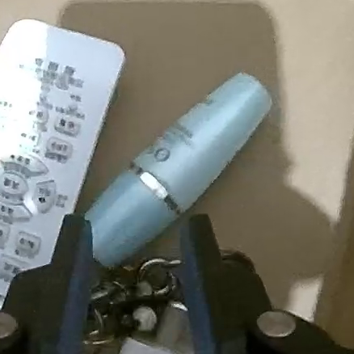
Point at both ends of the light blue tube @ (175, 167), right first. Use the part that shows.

(259, 82) and (88, 251)

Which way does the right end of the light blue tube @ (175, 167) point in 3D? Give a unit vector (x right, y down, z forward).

[0.70, -0.69, 0.17]

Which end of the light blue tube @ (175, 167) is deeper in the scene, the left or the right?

right

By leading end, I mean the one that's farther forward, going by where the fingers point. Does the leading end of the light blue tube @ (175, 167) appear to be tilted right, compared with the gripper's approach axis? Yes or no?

yes

